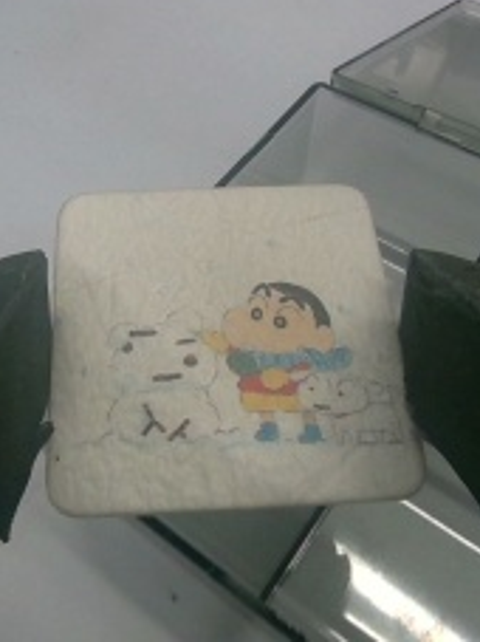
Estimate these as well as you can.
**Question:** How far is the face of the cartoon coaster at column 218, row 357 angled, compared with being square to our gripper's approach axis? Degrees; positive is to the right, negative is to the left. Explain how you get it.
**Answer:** Normal (right, down, forward): x=0.14, y=-0.37, z=-0.92
Fingers: x=-0.09, y=-0.34, z=0.94
Result: 4

